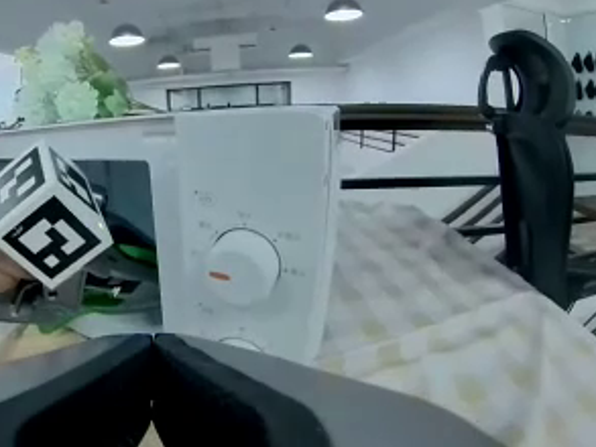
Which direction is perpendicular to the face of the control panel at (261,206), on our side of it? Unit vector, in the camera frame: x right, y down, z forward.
(-0.13, 0.37, -0.92)
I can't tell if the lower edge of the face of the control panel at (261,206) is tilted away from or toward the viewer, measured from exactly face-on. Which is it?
away
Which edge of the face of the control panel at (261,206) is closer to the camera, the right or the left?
right
